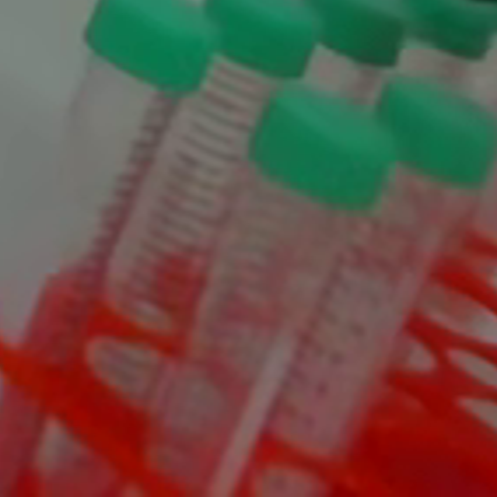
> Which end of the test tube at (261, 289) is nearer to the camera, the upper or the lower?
upper
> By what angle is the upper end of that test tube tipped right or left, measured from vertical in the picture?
right by 23 deg
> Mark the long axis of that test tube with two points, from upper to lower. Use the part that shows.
(344, 99) and (176, 485)
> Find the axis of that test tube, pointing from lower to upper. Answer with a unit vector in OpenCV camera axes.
(0.38, -0.82, -0.42)
